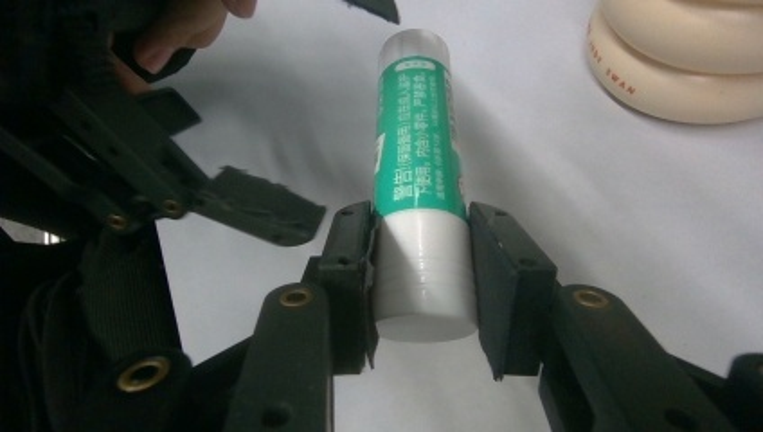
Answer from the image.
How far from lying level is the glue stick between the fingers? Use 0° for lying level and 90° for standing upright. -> 5°
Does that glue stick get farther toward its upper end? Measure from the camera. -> Yes
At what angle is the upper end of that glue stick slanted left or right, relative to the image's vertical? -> 4° left
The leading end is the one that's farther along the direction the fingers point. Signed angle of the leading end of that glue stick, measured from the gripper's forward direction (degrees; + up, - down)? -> 42
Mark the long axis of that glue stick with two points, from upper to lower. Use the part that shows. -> 409,30 and 429,341
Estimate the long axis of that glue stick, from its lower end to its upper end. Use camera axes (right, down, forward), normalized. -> x=-0.01, y=-0.87, z=0.50
